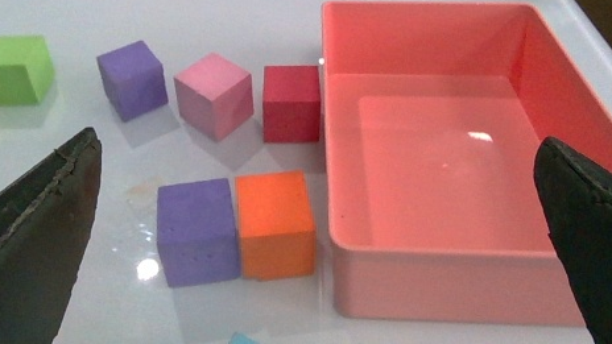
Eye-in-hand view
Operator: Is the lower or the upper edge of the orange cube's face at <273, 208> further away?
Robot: upper
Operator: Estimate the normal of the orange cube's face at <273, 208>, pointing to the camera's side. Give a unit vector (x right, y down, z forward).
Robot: [0.00, -0.64, -0.77]
